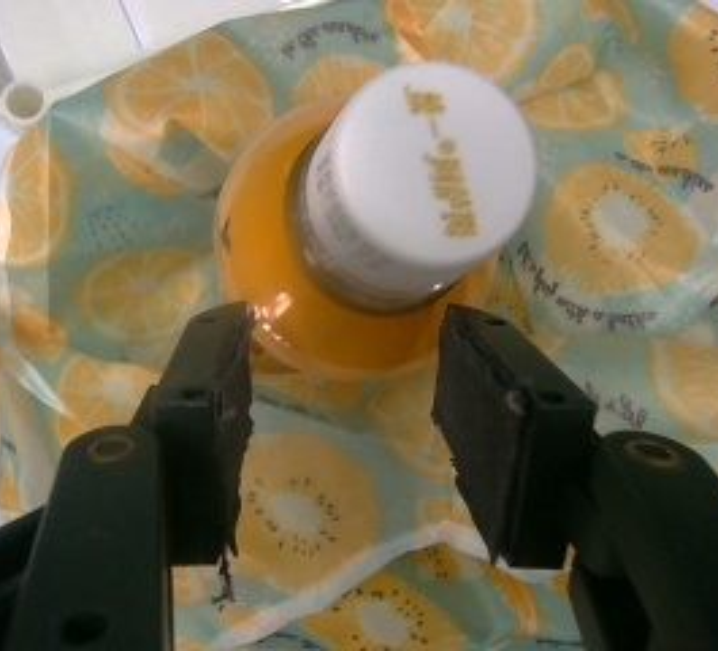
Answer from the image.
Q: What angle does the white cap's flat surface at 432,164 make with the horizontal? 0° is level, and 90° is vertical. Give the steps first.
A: Normal (right, down, forward): x=0.19, y=-0.07, z=-0.98
Up: x=0.23, y=-0.06, z=-0.97
Result: 3°
